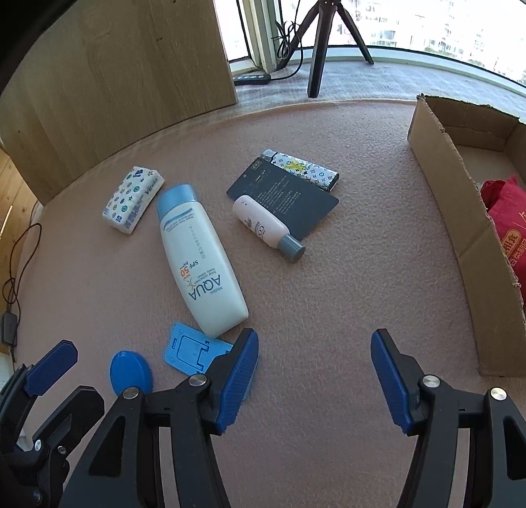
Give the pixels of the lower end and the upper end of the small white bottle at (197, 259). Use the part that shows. (230, 329) and (172, 187)
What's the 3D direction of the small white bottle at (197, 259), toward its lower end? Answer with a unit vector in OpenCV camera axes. x=0.46, y=0.79, z=-0.41
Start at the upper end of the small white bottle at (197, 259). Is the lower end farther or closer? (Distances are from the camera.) closer
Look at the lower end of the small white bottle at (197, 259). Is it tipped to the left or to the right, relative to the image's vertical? to the right
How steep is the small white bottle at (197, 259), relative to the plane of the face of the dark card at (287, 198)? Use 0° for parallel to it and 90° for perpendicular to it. 0 degrees
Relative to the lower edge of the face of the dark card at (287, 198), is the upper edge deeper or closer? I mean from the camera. deeper
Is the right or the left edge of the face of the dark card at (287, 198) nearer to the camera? the right edge
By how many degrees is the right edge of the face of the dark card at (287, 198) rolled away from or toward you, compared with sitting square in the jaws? 11 degrees toward me
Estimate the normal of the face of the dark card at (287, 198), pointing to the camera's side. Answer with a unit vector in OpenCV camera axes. x=-0.38, y=-0.24, z=-0.89
